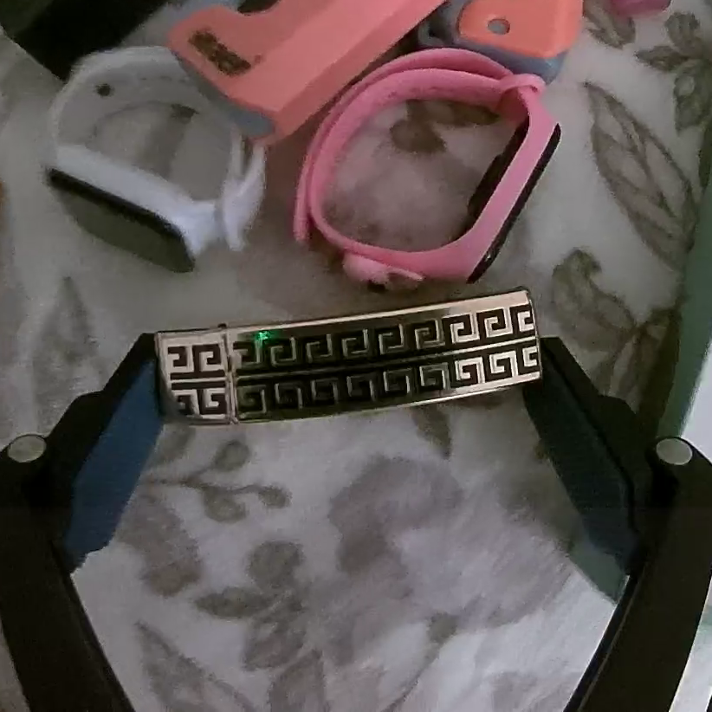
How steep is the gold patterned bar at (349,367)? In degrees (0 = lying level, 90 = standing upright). 3 degrees.
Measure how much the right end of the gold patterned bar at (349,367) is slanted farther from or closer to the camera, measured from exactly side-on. 0 degrees.
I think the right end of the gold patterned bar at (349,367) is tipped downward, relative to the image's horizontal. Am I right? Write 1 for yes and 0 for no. 0
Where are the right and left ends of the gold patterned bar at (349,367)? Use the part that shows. (537,333) and (159,386)
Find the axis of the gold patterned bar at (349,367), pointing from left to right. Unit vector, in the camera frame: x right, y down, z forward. [0.99, -0.14, 0.02]
